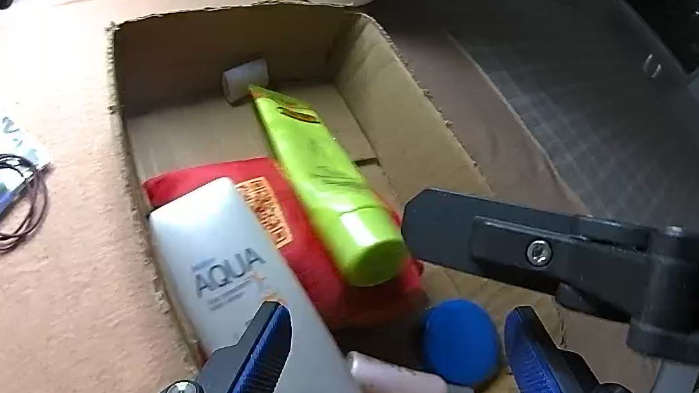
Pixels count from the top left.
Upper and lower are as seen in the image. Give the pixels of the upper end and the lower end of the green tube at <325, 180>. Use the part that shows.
<265, 78> and <388, 281>

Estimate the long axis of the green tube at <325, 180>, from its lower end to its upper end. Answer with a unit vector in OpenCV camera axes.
(-0.39, -0.60, 0.70)

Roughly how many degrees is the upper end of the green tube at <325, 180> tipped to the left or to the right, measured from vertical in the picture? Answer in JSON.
{"direction": "left", "degrees": 31}

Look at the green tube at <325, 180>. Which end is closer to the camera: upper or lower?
the lower end

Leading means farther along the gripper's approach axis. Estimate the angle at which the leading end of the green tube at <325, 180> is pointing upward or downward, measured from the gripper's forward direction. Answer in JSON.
{"direction": "up", "degrees": 27}

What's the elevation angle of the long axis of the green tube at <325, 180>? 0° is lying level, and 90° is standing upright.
23°

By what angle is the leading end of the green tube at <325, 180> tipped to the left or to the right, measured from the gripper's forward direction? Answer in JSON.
{"direction": "left", "degrees": 31}

